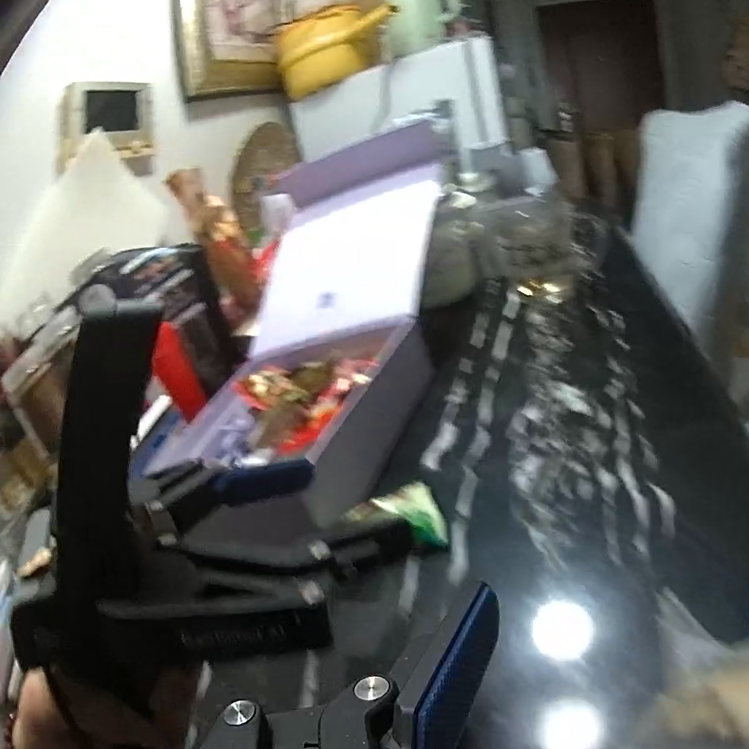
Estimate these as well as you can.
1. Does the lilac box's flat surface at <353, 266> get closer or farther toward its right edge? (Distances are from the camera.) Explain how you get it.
Normal (right, down, forward): [-0.54, -0.37, -0.76]
Result: closer
